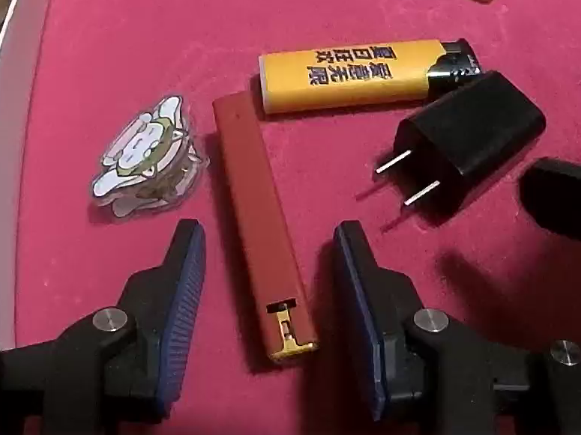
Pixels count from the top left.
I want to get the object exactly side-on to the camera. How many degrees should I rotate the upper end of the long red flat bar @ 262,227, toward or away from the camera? turn it toward the camera by 24°
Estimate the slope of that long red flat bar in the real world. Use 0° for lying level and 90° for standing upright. 3°
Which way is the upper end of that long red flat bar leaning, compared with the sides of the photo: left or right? left
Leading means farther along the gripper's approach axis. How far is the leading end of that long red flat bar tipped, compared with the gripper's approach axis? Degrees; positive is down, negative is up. -40
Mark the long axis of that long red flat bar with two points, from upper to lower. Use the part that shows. 233,92 and 292,360
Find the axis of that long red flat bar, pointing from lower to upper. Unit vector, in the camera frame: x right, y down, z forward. [-0.23, -0.90, 0.38]
